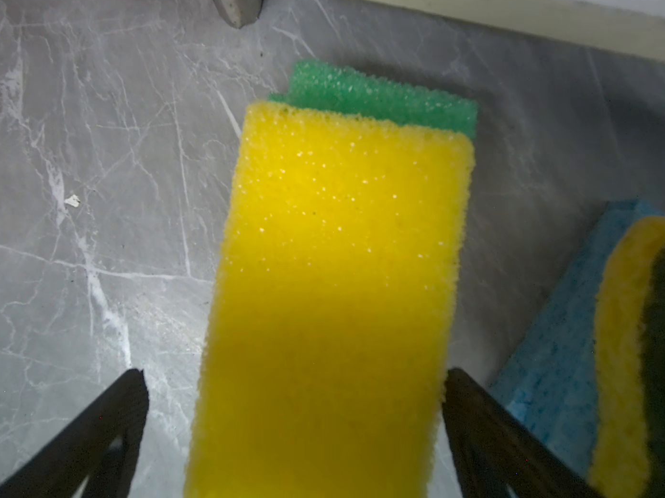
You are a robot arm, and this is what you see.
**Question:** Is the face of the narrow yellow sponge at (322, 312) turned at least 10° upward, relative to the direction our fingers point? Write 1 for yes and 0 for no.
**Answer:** 1

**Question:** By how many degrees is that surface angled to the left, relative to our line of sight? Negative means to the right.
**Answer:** 0

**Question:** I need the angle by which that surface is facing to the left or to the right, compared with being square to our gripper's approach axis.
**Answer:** 5° left

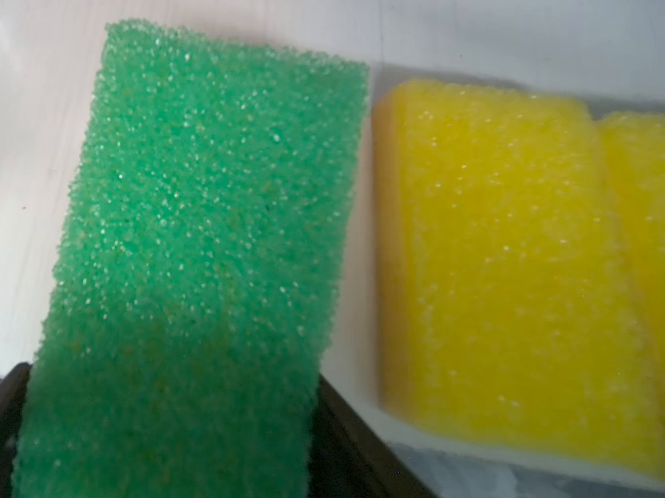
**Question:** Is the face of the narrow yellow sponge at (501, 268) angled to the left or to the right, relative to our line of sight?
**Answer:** right

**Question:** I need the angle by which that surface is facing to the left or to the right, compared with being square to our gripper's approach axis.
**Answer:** 5° left

